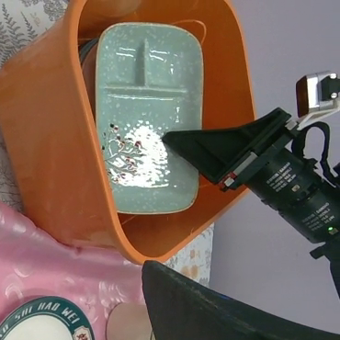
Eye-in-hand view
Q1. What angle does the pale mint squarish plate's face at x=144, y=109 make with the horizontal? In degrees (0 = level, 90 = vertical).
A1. 29 degrees

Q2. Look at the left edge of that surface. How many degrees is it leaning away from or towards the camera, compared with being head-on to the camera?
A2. towards by 28 degrees

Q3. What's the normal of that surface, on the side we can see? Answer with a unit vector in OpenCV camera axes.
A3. [0.52, 0.02, -0.85]

